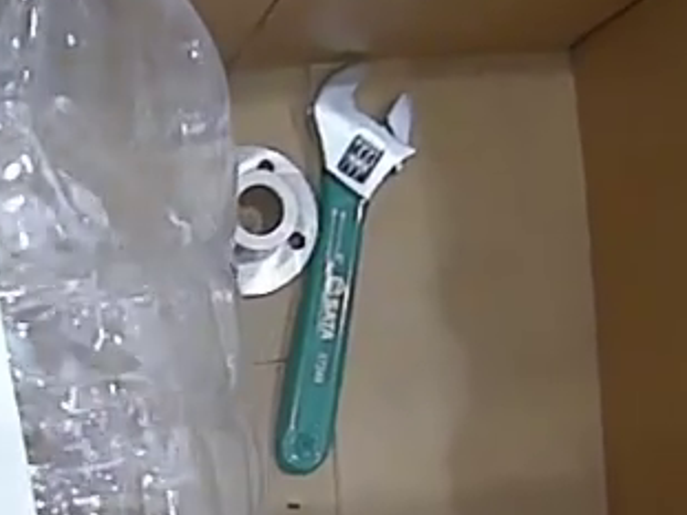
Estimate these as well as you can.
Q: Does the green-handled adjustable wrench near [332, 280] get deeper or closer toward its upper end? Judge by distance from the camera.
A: Deeper.
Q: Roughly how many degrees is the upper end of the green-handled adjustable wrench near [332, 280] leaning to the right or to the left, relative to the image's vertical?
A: 12° right.
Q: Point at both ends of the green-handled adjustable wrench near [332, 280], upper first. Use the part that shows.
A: [377, 69] and [291, 472]
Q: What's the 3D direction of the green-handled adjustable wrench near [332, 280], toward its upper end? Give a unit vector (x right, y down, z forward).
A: x=0.17, y=-0.95, z=0.26
